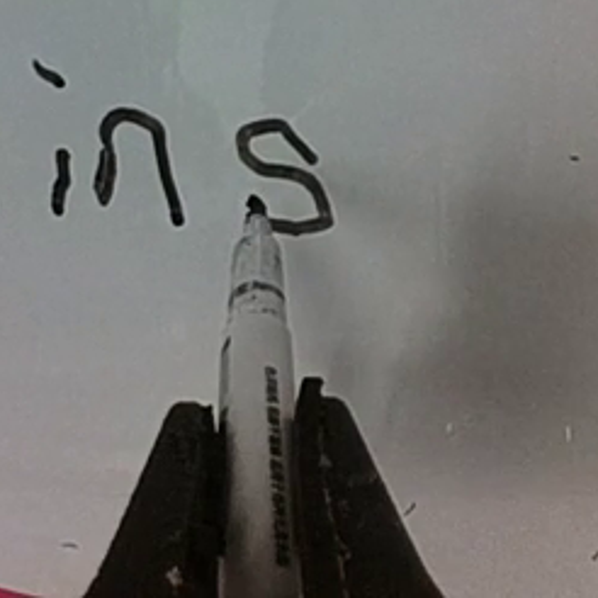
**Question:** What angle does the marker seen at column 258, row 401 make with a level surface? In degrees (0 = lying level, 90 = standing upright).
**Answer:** 31°

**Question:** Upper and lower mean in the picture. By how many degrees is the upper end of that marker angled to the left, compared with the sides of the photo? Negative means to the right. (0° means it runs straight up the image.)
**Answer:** 0

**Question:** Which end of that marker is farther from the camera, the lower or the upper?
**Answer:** Upper

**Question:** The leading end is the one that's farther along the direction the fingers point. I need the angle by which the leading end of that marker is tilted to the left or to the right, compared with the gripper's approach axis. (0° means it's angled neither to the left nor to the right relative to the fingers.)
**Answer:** Right by 1°

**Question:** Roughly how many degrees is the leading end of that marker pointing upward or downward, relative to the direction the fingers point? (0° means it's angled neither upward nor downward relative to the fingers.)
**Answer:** Down by 18°

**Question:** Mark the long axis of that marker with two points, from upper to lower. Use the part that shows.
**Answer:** column 258, row 205 and column 256, row 597

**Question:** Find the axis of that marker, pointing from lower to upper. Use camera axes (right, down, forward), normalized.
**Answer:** [-0.04, -0.47, 0.88]

